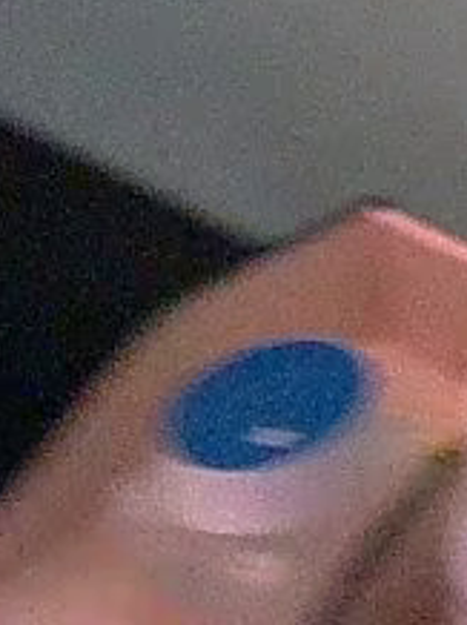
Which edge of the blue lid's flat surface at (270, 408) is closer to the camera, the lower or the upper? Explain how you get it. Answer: Normal (right, down, forward): [-0.24, -0.64, -0.73]
Result: The lower edge
